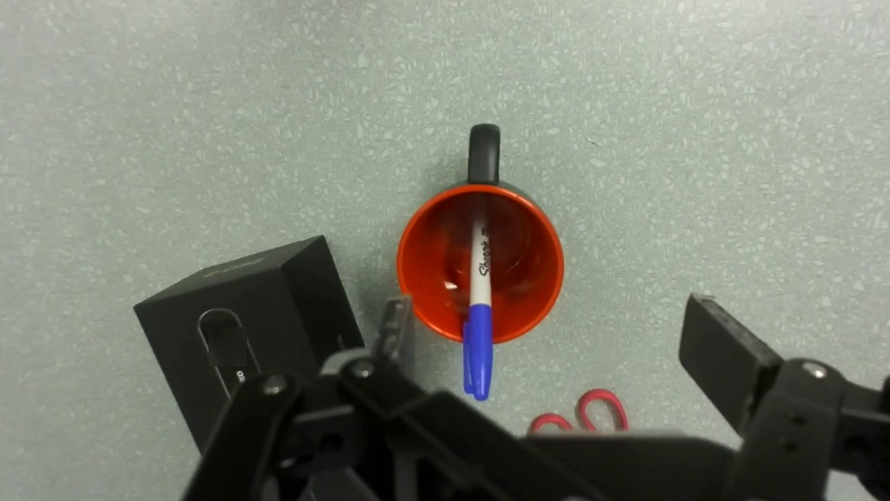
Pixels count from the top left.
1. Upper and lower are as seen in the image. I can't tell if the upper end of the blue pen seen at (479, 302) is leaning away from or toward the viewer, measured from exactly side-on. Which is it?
away
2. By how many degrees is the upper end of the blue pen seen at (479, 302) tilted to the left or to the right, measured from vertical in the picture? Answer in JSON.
{"direction": "right", "degrees": 2}
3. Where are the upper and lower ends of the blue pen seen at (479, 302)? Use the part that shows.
(482, 208) and (476, 400)
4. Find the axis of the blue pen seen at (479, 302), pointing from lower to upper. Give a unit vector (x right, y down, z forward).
(0.06, -0.84, 0.53)
